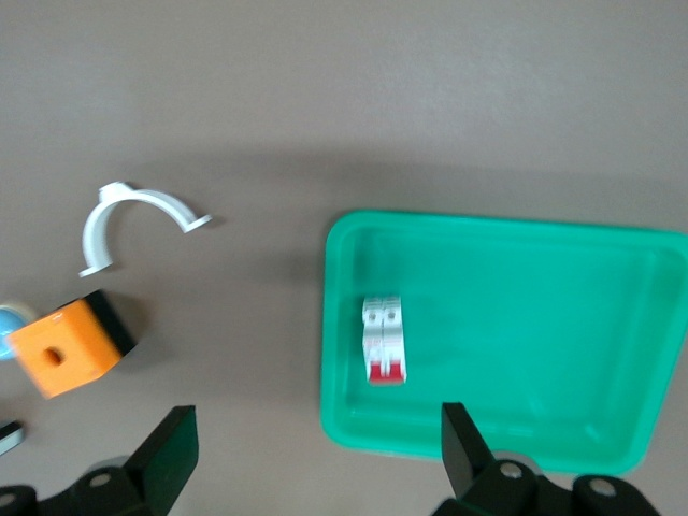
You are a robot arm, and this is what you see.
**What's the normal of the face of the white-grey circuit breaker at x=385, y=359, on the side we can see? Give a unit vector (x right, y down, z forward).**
[-0.09, 0.12, -0.99]

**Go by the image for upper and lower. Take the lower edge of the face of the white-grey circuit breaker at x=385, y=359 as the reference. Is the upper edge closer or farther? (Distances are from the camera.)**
closer

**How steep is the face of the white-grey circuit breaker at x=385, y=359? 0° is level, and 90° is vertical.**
11 deg

